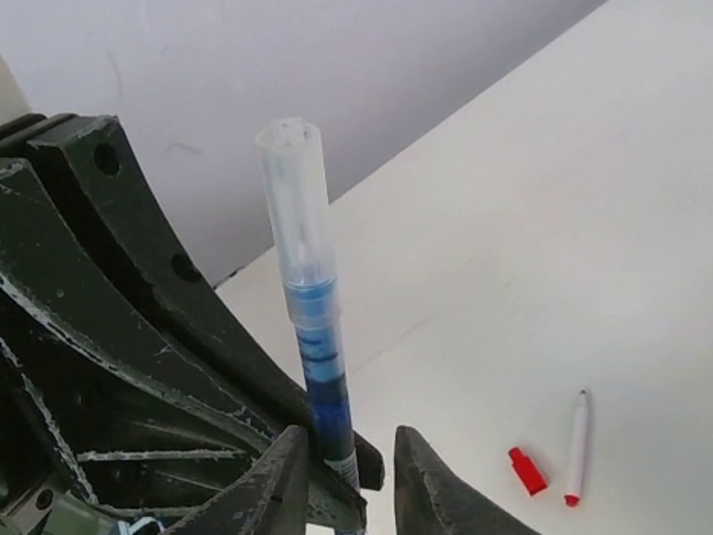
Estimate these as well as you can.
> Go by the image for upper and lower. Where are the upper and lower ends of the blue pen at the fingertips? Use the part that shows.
column 287, row 119 and column 342, row 492
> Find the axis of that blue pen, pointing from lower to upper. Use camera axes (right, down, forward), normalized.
[-0.07, -0.84, -0.54]
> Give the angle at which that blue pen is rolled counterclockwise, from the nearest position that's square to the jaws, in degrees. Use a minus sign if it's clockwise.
5
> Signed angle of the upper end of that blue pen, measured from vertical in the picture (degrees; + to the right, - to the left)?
-8
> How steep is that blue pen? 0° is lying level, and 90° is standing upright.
68°
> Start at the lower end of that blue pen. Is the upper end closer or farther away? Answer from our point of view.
Closer
